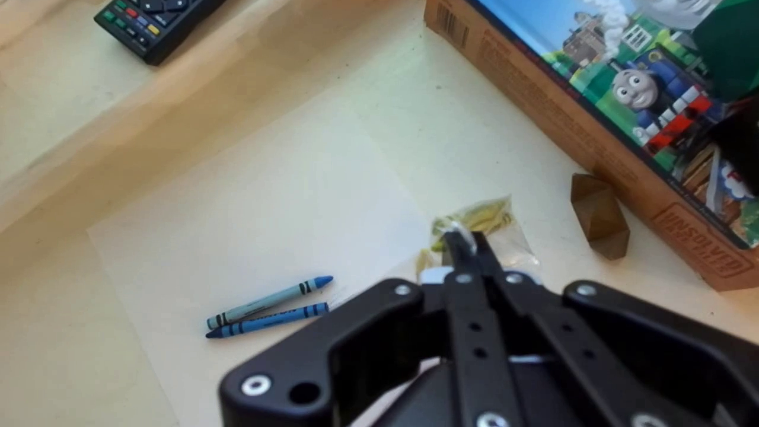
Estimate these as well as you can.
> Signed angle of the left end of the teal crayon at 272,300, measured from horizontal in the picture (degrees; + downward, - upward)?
21
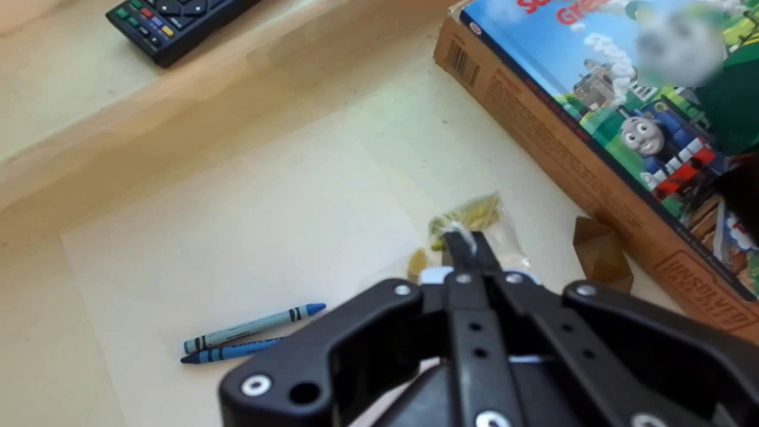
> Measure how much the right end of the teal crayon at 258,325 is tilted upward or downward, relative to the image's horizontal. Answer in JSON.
{"direction": "up", "degrees": 17}
